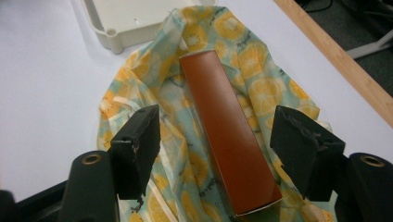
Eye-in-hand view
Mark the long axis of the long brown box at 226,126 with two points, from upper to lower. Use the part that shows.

196,51 and 259,208

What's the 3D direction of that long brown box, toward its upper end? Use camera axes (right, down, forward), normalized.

x=-0.30, y=-0.87, z=0.39

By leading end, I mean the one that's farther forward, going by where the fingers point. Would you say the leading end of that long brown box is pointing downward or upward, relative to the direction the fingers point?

Upward.

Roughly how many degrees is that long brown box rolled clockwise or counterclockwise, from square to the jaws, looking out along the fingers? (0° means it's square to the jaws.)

Counterclockwise by 23 degrees.

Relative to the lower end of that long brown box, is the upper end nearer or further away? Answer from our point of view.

Further away.

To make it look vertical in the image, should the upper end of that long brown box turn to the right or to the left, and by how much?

Turn it to the right by 22 degrees.

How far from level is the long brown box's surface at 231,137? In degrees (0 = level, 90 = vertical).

3 degrees.

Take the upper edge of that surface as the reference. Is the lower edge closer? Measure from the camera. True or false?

True.

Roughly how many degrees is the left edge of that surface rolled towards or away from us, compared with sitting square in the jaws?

Towards us by 4 degrees.

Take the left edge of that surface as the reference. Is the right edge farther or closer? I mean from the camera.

Farther.

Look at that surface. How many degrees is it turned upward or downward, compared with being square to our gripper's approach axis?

Upward by 44 degrees.

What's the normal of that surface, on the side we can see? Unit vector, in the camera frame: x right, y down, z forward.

x=0.08, y=-0.43, z=-0.90

